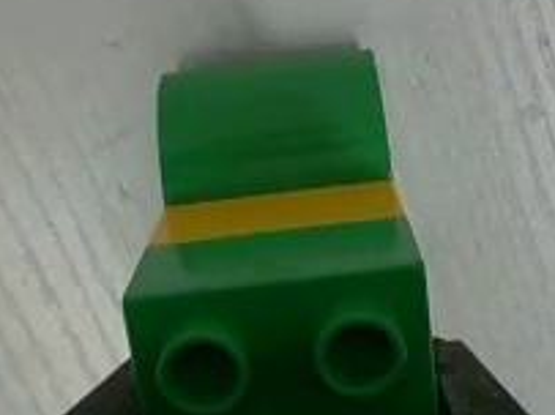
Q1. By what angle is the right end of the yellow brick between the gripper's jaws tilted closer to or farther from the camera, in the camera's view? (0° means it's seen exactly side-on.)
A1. 1 deg closer

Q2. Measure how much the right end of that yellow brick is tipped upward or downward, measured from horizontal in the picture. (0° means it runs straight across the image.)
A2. 7 deg up

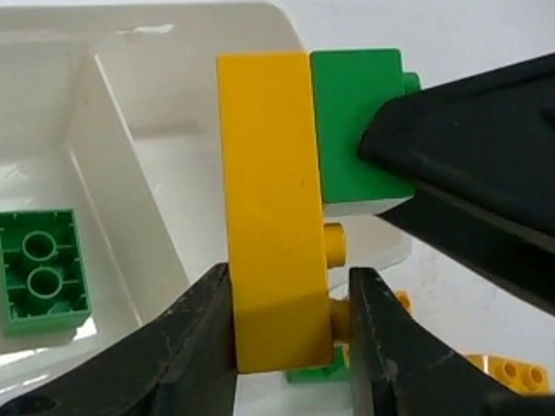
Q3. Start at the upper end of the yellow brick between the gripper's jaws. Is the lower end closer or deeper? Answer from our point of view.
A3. Closer

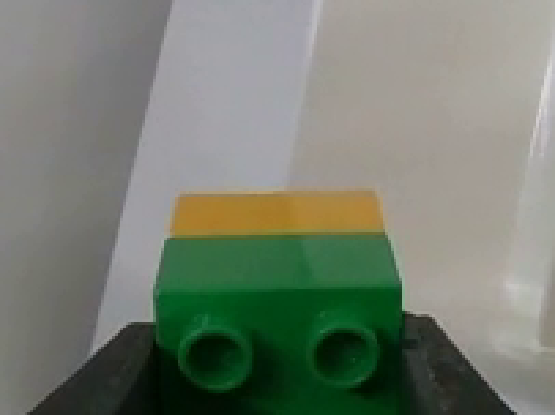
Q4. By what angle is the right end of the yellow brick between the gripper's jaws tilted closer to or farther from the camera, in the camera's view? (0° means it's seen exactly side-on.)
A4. 5 deg closer

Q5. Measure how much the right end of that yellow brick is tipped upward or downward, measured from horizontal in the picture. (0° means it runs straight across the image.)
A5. 0 deg

